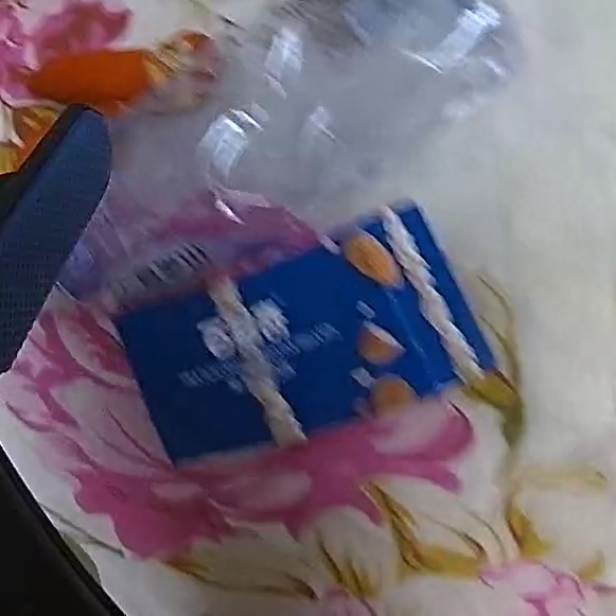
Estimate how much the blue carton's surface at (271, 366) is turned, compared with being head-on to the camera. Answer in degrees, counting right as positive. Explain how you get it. Normal (right, down, forward): x=-0.34, y=0.08, z=-0.94
Result: -23
